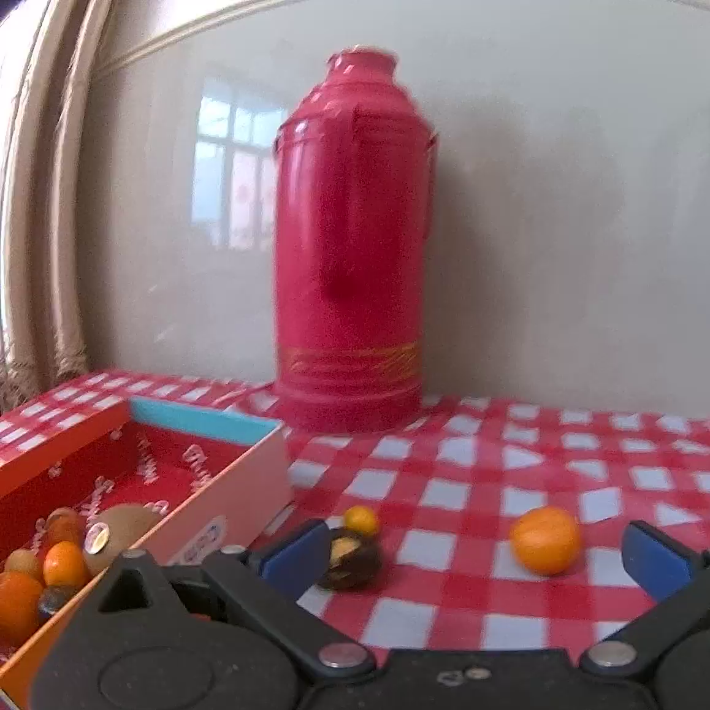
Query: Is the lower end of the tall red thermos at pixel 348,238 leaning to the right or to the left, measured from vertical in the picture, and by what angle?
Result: To the left by 2 degrees.
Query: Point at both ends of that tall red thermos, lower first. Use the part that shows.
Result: 350,434 and 364,46
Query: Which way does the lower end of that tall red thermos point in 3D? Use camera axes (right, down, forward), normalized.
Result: (0.02, 0.96, 0.29)
